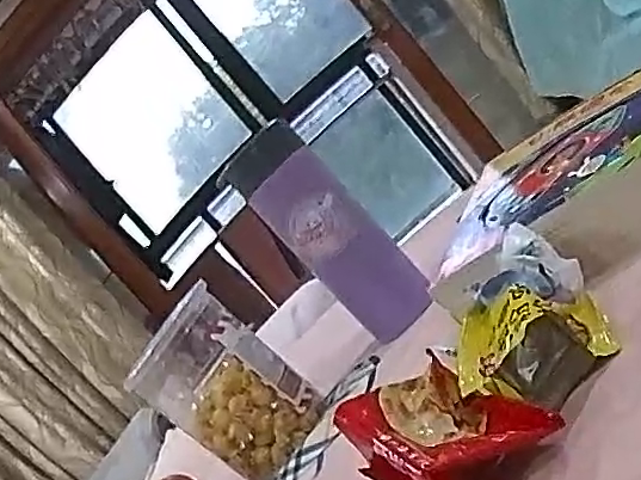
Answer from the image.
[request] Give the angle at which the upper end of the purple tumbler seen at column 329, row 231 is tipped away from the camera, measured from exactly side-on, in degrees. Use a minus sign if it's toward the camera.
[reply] -2
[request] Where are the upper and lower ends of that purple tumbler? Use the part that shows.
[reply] column 249, row 140 and column 413, row 321
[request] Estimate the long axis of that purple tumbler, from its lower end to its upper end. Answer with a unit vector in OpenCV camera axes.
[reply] (-0.69, -0.72, -0.04)
